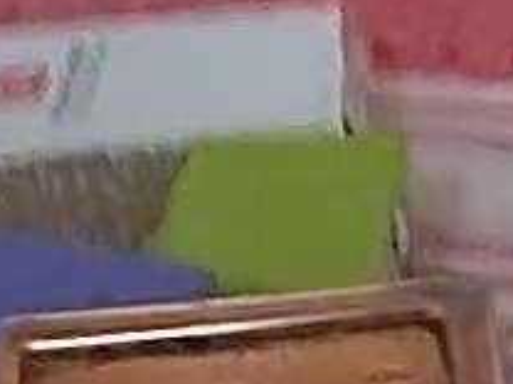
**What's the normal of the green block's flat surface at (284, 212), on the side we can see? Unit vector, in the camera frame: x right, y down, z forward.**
(-0.15, -0.78, -0.60)

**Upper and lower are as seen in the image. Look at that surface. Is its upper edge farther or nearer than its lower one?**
Farther.

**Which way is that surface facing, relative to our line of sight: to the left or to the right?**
Left.

